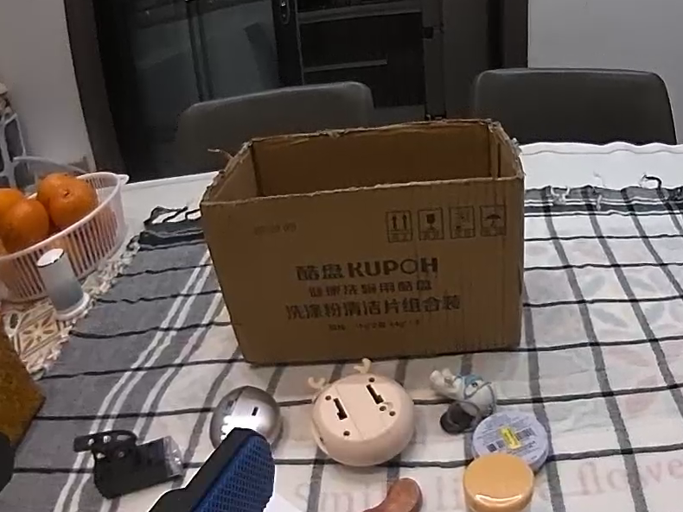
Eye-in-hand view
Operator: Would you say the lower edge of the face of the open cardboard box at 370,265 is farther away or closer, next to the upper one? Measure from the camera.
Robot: Farther away
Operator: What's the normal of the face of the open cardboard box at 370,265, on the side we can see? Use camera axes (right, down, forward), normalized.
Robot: [-0.13, 0.51, -0.85]
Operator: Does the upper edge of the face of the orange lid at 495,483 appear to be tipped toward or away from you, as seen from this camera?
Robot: Away from me
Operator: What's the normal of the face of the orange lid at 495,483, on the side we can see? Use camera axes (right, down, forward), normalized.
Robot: [-0.18, -0.85, -0.49]
